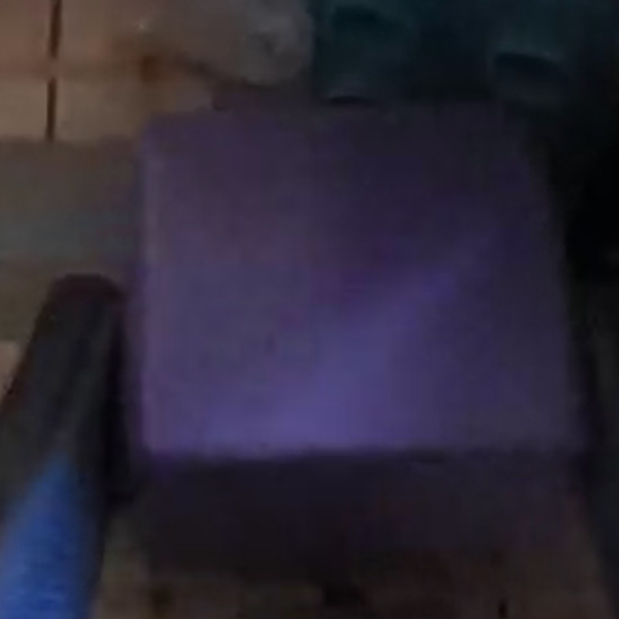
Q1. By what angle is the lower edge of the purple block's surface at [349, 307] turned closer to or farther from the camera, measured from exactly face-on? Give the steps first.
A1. Normal (right, down, forward): (-0.04, -0.47, -0.88)
Result: 28° closer

